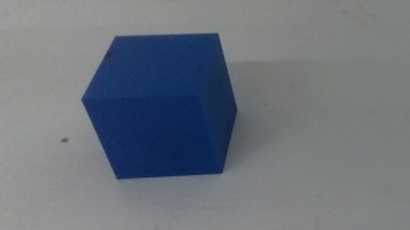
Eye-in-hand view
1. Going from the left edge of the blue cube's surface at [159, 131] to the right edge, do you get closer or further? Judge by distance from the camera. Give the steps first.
Normal (right, down, forward): (-0.15, 0.66, -0.74)
Result: Closer
